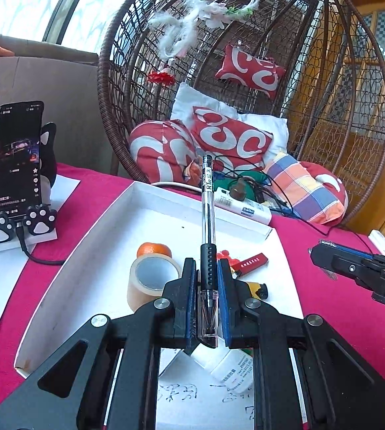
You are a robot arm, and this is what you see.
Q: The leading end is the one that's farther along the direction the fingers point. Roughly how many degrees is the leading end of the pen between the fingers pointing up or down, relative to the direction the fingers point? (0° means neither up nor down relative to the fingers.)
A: up by 38 deg
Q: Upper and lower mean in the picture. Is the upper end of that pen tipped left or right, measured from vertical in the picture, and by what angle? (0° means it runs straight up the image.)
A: 0 deg
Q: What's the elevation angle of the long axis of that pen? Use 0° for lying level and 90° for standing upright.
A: 19 deg
